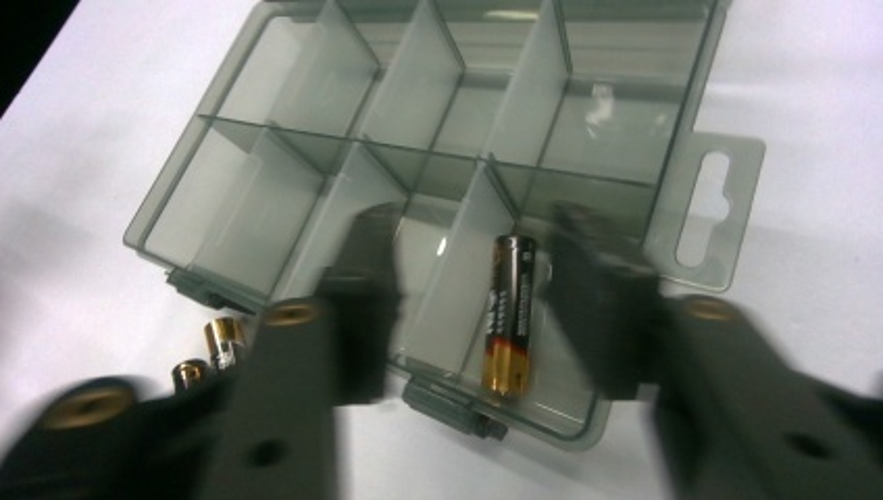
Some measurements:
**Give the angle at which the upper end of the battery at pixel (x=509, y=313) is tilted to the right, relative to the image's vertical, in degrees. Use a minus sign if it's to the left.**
4

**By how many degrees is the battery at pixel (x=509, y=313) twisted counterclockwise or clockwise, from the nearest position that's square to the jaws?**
clockwise by 6°

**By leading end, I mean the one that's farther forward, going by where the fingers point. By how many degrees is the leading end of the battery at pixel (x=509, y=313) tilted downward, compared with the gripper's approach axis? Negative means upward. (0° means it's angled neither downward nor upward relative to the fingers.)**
-60

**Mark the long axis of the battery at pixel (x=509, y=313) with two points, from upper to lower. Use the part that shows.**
(x=514, y=235) and (x=503, y=395)

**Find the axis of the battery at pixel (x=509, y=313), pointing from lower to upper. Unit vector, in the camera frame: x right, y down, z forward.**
x=0.10, y=-0.97, z=0.21

